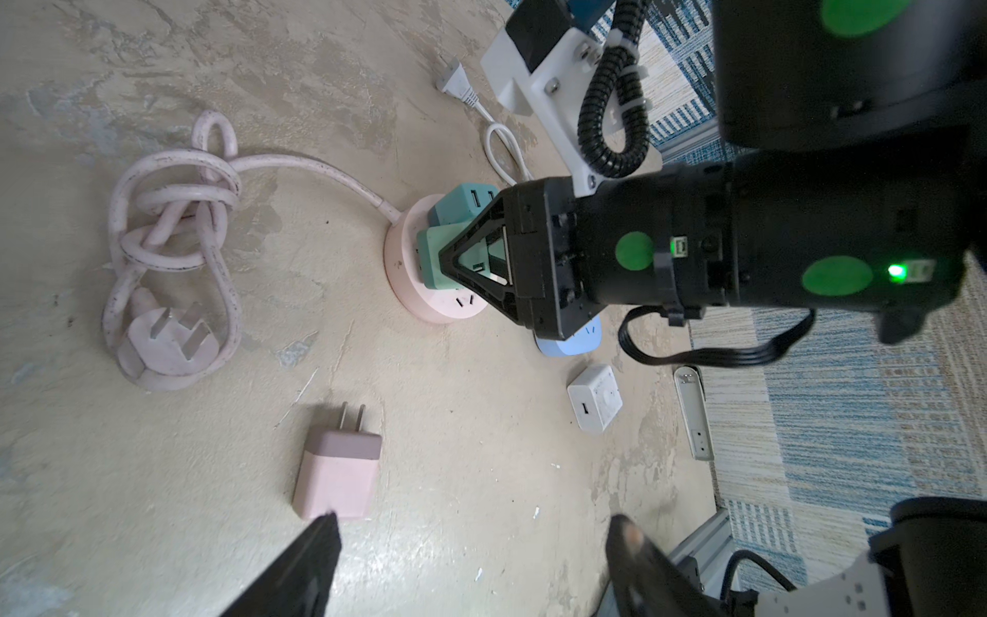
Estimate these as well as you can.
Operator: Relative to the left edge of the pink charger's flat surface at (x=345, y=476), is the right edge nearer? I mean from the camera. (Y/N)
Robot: N
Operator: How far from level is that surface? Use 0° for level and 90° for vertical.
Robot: 3 deg.
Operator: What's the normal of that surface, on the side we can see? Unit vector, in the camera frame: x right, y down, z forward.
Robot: (0.67, -0.13, -0.73)
